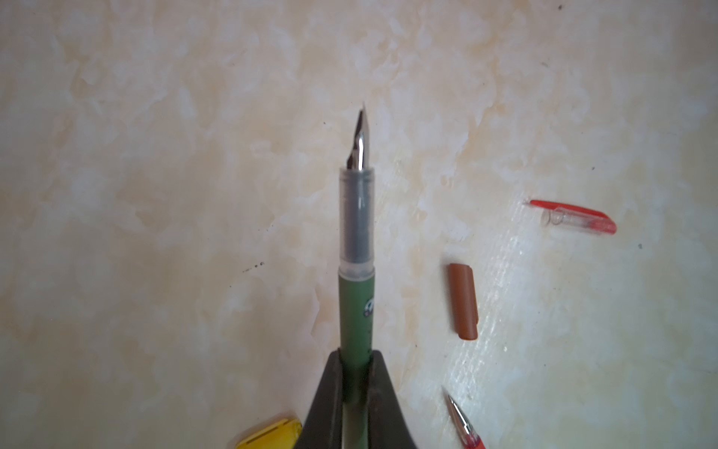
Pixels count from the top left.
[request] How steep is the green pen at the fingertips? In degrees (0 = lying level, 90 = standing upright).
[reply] 18°
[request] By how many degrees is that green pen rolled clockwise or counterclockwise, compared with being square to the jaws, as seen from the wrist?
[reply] 1° clockwise
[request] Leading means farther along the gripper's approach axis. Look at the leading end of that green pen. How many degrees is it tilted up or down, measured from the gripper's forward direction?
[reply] 74° up
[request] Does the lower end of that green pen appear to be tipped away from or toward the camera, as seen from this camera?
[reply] Away from the camera
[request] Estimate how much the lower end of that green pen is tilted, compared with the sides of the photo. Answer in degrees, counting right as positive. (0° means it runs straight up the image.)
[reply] -1
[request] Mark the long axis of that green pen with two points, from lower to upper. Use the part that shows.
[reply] (354, 448) and (358, 106)
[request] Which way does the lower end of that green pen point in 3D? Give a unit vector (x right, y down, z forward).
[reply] x=-0.01, y=0.98, z=0.20
